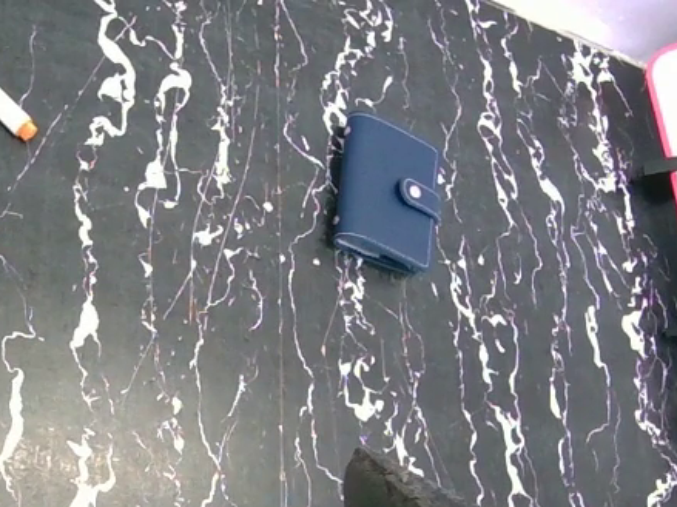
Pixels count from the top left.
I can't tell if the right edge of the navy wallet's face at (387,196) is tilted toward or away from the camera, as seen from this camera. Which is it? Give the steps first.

Normal (right, down, forward): (0.55, -0.37, -0.75)
Result: away

